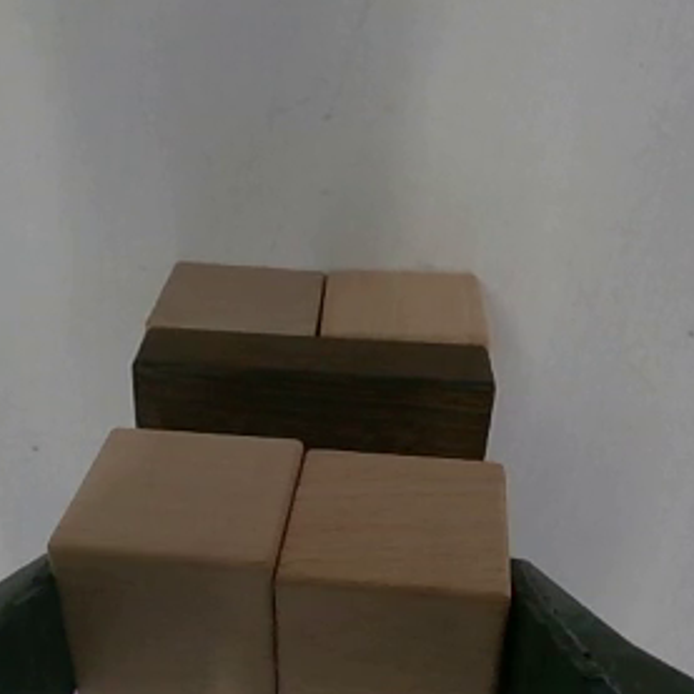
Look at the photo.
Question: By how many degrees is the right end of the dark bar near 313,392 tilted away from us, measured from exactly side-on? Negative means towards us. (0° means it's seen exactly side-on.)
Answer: -1

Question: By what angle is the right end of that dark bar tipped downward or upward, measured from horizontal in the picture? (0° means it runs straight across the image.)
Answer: downward by 3°

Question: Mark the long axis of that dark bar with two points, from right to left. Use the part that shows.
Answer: 493,401 and 133,383

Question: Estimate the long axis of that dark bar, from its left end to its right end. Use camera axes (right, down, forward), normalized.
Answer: [1.00, 0.05, 0.01]

